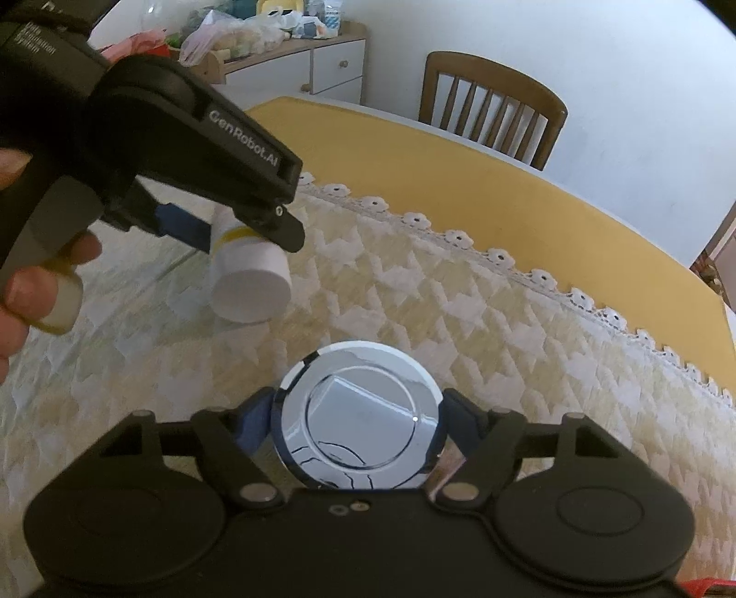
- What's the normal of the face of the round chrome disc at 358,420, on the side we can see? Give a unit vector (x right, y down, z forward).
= [0.04, -0.42, -0.91]
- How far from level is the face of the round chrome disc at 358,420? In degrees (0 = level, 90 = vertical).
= 14°
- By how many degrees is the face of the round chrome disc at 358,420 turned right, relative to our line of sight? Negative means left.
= 1
